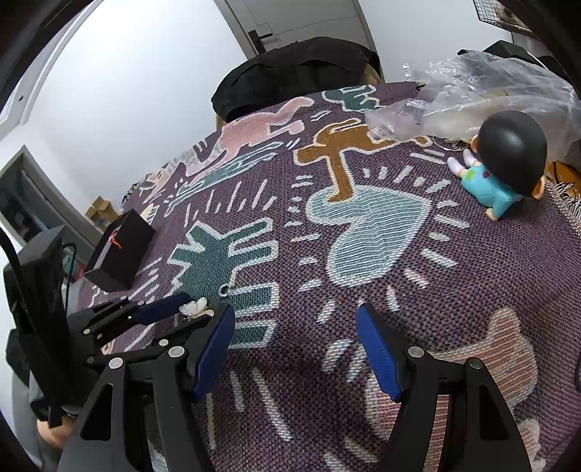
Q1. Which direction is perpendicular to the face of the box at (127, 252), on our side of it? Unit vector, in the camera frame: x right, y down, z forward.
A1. (0.93, -0.19, -0.31)

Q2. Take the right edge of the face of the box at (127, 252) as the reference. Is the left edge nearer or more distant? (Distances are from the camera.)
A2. nearer

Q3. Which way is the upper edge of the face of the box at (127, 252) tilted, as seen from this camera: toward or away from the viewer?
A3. away from the viewer

